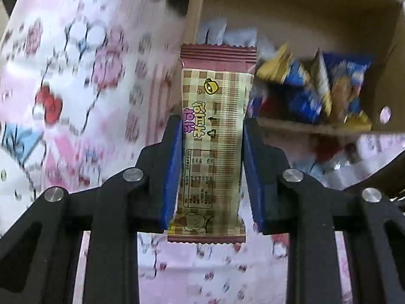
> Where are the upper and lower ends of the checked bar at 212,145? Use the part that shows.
217,44 and 206,245
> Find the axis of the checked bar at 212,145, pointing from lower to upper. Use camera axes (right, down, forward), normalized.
x=0.06, y=-0.99, z=-0.13
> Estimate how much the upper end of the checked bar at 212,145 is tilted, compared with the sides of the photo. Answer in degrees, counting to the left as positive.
-3
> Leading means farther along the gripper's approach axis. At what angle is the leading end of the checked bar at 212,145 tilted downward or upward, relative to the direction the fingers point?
62 degrees upward
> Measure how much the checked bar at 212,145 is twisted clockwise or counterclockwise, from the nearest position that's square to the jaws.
4 degrees clockwise
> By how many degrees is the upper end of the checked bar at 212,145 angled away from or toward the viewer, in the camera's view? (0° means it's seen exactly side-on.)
7 degrees toward the viewer
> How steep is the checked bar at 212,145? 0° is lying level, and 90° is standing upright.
18 degrees
